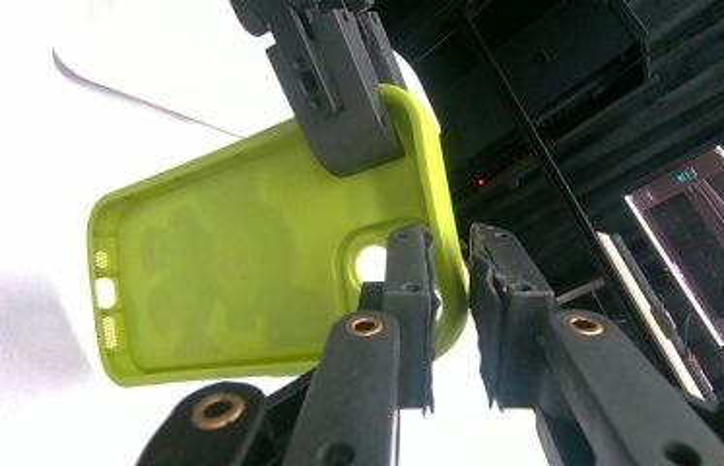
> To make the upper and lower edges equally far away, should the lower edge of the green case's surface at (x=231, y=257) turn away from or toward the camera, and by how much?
Turn it 1° away from the camera.
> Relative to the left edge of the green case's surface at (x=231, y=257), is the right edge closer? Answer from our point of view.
Yes.
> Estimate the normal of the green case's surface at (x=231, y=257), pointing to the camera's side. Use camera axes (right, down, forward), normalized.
(-0.52, -0.06, -0.85)
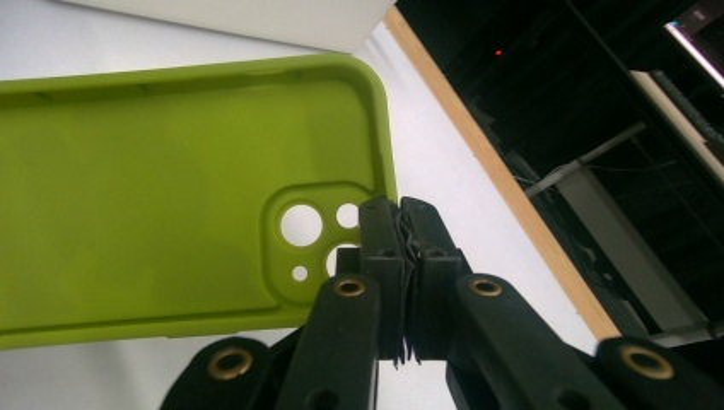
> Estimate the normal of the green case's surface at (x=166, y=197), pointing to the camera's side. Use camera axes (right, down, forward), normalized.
(0.04, -0.05, -1.00)
